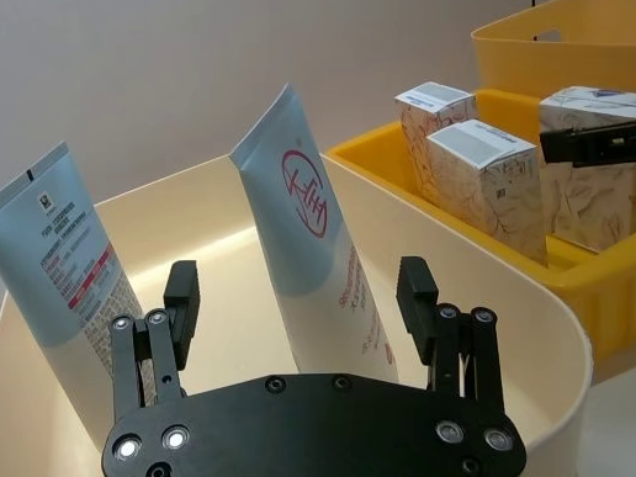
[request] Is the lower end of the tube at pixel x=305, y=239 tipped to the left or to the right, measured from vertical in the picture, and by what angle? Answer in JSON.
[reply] {"direction": "right", "degrees": 17}
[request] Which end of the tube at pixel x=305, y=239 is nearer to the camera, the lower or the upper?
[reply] The upper end
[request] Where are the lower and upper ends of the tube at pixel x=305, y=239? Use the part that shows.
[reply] x=353, y=394 and x=261, y=94
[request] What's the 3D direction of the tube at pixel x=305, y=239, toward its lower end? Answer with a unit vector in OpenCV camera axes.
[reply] [0.26, 0.89, 0.37]
